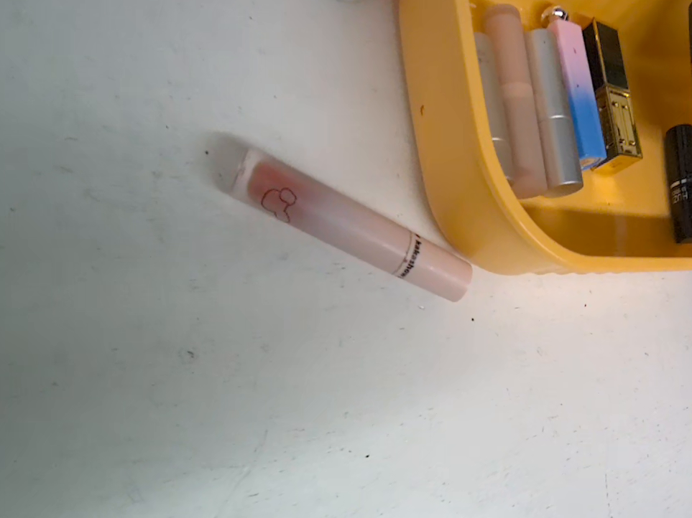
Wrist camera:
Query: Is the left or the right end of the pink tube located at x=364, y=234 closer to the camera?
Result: the left end
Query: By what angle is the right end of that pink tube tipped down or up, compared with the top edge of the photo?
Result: down by 27 deg
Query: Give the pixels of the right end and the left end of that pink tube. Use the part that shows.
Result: x=468, y=287 and x=238, y=170
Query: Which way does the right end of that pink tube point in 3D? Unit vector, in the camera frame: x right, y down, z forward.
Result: (0.90, 0.39, 0.21)
